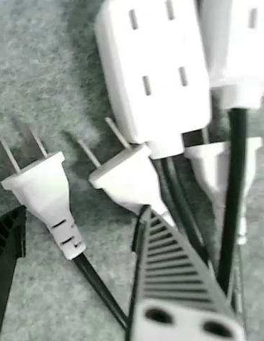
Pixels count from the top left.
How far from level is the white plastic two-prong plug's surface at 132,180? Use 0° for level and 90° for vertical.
13°.
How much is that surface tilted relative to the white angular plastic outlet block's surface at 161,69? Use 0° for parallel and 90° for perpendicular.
10°.
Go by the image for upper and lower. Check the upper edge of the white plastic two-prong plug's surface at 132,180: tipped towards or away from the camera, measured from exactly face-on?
Towards.
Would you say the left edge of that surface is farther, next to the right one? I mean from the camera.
No.
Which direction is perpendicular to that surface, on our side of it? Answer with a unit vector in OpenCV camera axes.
(0.36, 0.29, -0.89)
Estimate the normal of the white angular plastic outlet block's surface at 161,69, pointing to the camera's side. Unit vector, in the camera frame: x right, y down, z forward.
(0.24, 0.18, -0.95)
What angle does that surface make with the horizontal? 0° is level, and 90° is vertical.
3°.
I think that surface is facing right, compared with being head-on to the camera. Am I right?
Yes.
